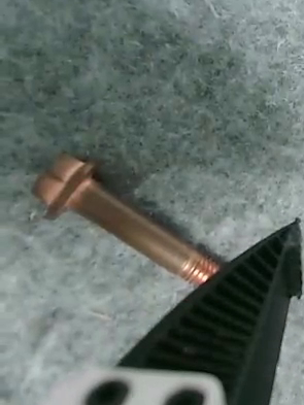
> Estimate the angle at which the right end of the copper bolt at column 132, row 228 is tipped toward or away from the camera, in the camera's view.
0°
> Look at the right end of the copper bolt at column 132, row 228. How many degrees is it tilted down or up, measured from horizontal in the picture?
32° down
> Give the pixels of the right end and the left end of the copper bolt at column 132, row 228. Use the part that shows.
column 212, row 279 and column 43, row 171
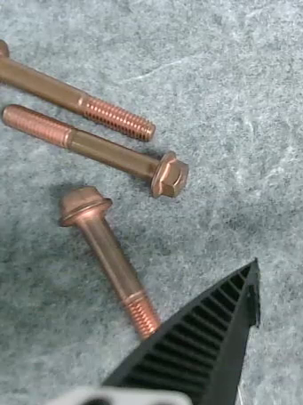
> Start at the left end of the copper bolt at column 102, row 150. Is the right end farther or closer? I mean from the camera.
closer
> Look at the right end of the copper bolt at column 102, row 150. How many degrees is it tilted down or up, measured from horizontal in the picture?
21° down
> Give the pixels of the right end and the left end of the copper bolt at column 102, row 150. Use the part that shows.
column 186, row 183 and column 2, row 112
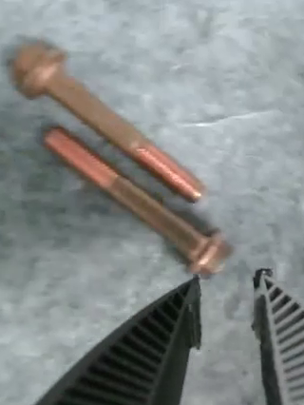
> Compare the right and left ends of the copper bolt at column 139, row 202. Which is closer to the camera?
right
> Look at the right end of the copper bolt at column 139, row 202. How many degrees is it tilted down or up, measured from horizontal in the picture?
38° down
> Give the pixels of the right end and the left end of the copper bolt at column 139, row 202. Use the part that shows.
column 221, row 266 and column 47, row 131
